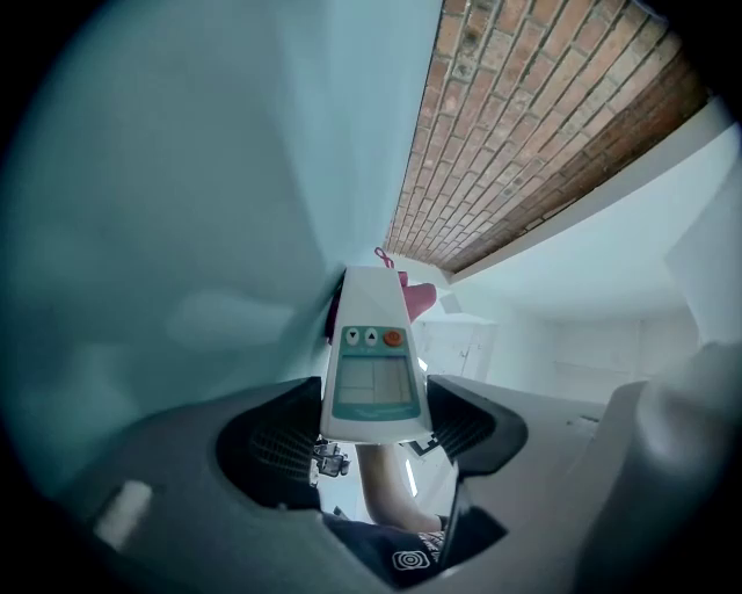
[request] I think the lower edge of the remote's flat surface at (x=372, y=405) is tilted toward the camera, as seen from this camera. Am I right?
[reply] yes
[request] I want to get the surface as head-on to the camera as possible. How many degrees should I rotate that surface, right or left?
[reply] turn it left by 4 deg
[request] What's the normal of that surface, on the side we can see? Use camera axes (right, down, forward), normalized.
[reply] x=0.07, y=-0.81, z=-0.58
